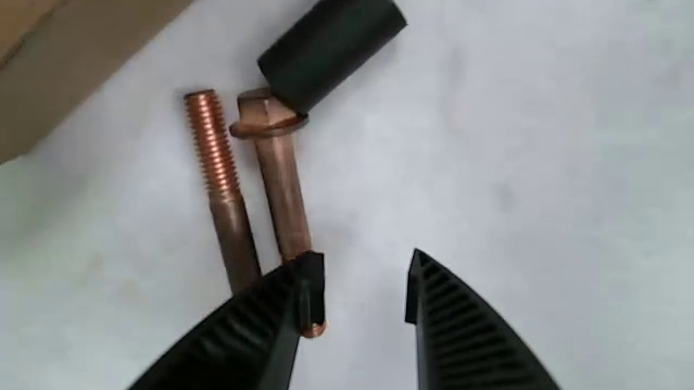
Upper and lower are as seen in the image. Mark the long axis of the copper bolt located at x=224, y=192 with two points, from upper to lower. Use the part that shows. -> x=200, y=91 and x=246, y=290
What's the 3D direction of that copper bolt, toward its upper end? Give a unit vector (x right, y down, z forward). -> [-0.15, -0.95, -0.27]
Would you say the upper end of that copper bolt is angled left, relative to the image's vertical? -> yes
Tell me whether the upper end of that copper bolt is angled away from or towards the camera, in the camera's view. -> towards
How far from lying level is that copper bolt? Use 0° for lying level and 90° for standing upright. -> 1°
